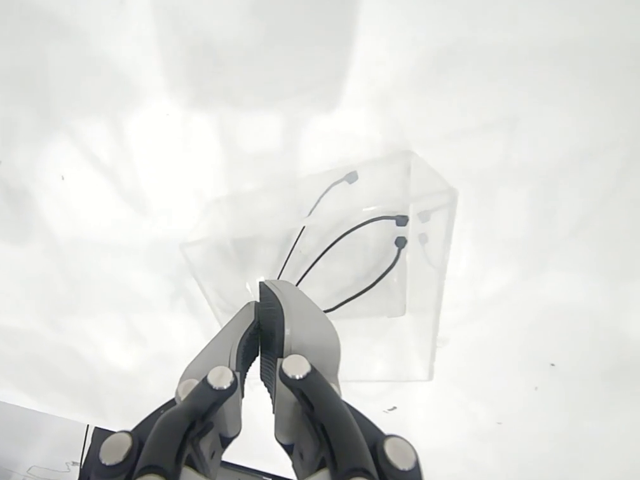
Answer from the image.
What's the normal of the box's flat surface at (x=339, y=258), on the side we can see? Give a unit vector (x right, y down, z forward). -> x=0.01, y=0.47, z=-0.88
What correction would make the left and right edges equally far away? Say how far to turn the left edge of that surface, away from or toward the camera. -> turn it 4 degrees away from the camera
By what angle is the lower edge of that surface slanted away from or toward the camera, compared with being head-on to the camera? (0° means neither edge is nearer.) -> 32 degrees away
